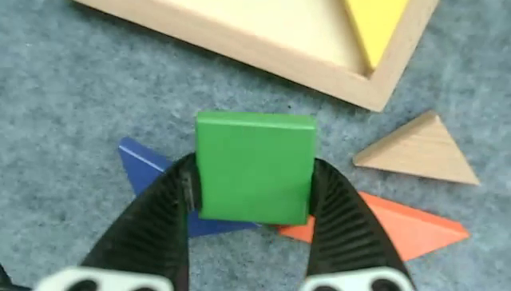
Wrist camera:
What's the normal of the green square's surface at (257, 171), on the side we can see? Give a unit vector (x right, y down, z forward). x=-0.08, y=0.45, z=-0.89
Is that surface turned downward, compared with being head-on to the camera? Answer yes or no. yes
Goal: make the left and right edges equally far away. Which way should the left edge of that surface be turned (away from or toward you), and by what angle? turn it toward me by 5 deg
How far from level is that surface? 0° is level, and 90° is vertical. 2 deg
